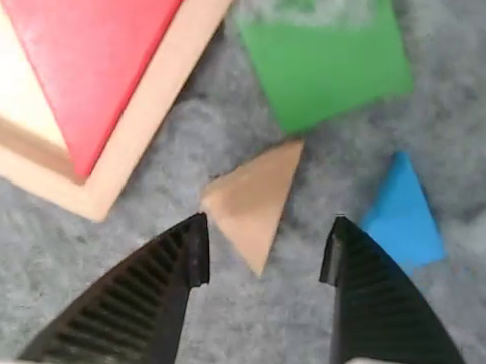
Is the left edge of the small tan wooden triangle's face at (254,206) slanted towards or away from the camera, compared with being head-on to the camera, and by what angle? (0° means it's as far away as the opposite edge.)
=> 4 degrees towards.
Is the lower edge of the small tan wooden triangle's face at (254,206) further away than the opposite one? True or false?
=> True.
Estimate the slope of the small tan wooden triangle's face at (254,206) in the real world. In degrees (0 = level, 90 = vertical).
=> 5 degrees.
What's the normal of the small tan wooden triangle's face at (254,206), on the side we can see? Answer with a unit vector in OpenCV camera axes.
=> x=0.04, y=0.44, z=-0.90
